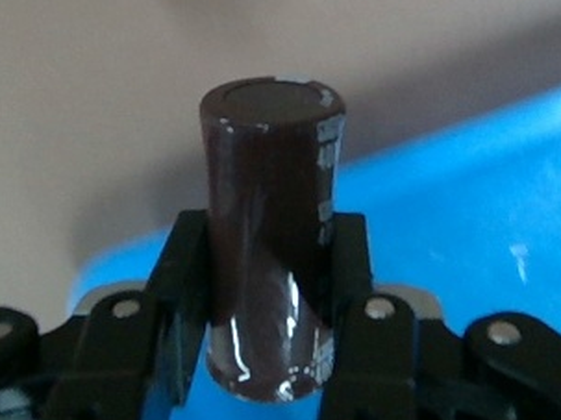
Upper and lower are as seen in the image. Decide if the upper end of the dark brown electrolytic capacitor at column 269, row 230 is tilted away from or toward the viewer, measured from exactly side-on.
Toward.
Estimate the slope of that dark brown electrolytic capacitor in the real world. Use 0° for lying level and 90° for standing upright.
4°.
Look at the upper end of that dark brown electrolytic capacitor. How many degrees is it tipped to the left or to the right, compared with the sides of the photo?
0°.
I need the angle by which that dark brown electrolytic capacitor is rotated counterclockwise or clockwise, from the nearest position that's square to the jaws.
2° CW.
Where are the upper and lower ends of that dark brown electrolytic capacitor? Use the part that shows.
column 270, row 78 and column 268, row 401
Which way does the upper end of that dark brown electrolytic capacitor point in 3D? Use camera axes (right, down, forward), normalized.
(0.01, -0.88, -0.47)
